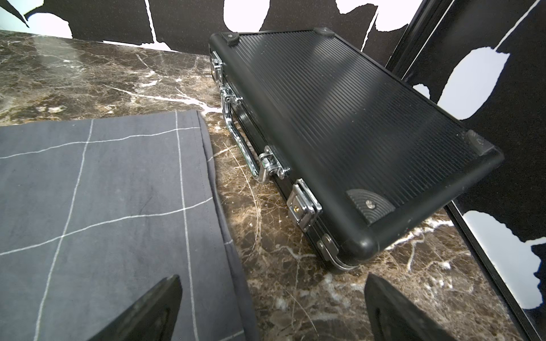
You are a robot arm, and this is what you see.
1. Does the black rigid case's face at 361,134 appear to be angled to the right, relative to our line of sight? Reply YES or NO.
YES
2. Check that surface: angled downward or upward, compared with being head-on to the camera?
upward
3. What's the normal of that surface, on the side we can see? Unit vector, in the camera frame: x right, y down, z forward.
x=0.14, y=-0.61, z=-0.78
